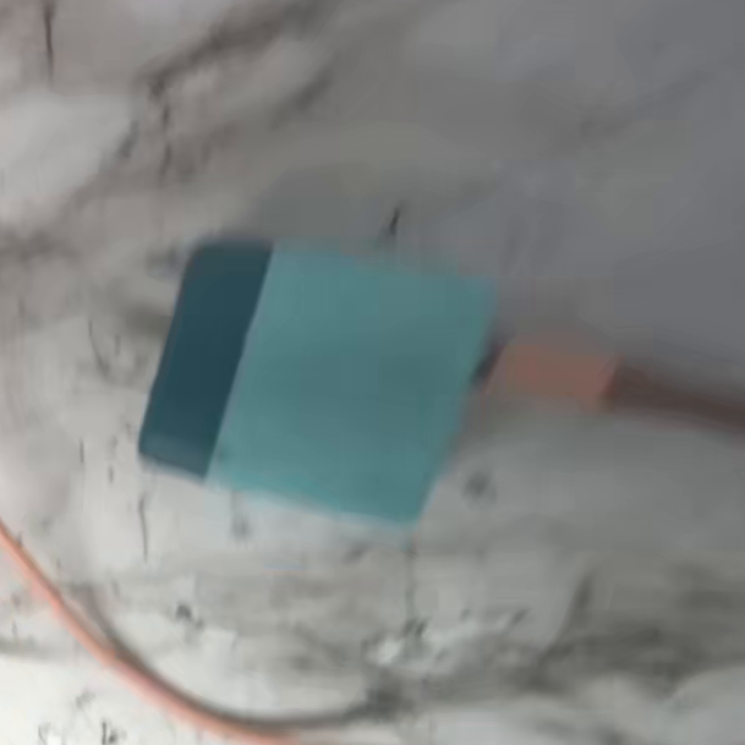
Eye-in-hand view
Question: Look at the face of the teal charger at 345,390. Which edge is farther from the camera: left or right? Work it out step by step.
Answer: Normal (right, down, forward): (0.17, 0.01, -0.99)
Result: the right edge

